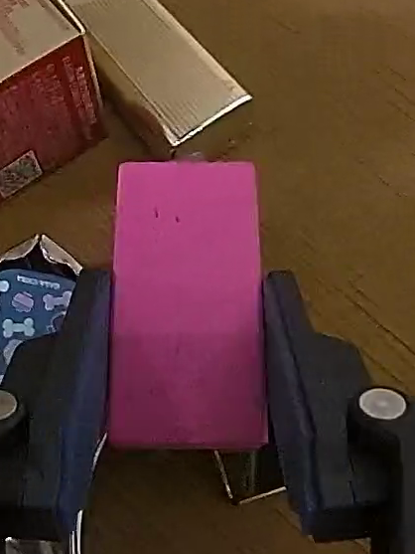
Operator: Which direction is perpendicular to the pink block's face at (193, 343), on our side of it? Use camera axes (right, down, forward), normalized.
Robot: x=0.05, y=-0.30, z=-0.95
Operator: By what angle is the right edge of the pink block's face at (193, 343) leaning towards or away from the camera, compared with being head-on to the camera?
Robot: 2° away from the camera
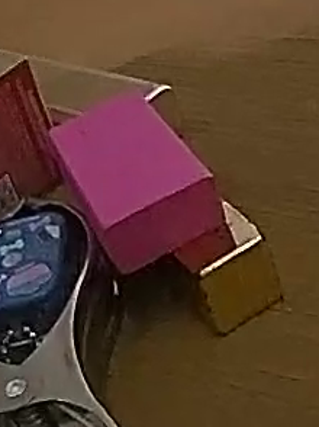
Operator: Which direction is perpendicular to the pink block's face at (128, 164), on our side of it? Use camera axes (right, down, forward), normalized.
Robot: x=-0.31, y=-0.75, z=-0.59
